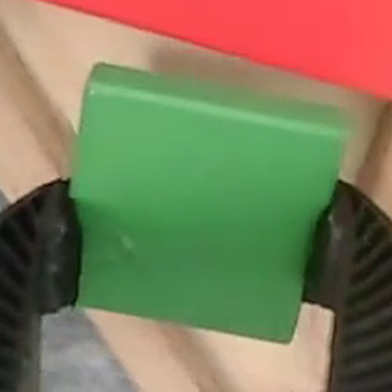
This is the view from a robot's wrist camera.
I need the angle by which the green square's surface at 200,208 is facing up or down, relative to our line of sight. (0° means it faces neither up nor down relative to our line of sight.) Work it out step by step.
Normal (right, down, forward): [-0.06, 0.49, -0.87]
Result: down by 30°

